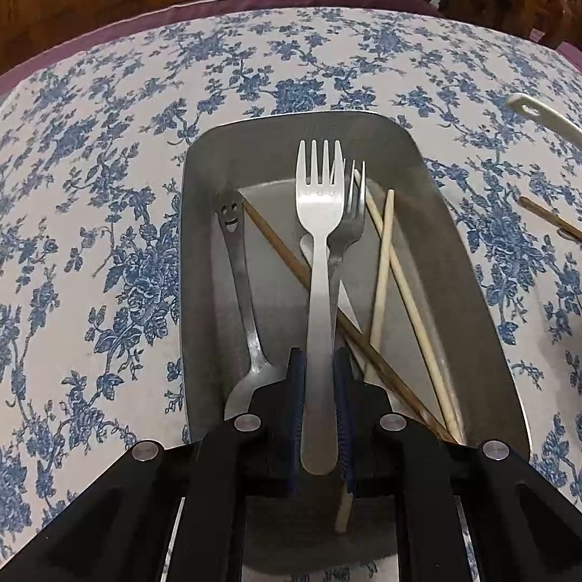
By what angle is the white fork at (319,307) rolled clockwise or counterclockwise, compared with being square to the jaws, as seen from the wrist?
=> 0 degrees
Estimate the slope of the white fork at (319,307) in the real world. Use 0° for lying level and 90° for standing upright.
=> 3 degrees
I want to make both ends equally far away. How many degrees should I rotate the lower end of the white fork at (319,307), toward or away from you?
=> turn it away from me by 24 degrees
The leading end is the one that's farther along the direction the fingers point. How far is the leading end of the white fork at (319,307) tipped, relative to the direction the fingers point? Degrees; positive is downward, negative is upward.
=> -51
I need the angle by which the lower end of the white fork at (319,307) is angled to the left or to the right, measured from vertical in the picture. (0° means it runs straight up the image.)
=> 0 degrees
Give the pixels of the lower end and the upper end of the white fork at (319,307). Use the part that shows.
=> (318,474) and (320,140)
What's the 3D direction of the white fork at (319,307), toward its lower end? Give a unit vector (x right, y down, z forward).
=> x=-0.04, y=0.93, z=-0.35
